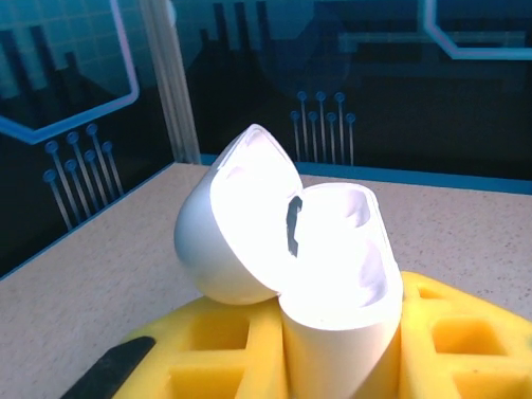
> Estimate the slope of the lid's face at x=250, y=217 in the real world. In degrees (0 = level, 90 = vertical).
59°
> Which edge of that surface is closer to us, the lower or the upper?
the lower edge
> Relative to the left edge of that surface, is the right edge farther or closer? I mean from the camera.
farther
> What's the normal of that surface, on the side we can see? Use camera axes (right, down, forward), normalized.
(0.77, -0.54, -0.34)
